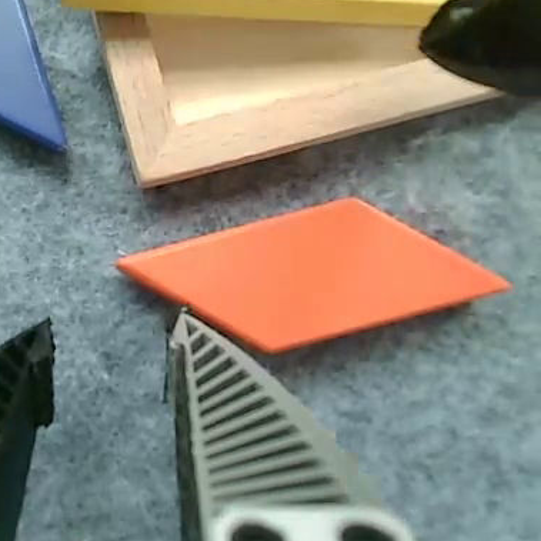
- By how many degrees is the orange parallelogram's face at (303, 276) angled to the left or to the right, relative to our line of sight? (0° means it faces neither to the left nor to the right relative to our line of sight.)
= Right by 17 deg.
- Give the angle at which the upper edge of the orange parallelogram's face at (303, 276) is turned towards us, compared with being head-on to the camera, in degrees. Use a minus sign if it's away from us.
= -5
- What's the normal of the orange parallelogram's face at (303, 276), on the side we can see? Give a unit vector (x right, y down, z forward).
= x=0.25, y=-0.08, z=-0.96
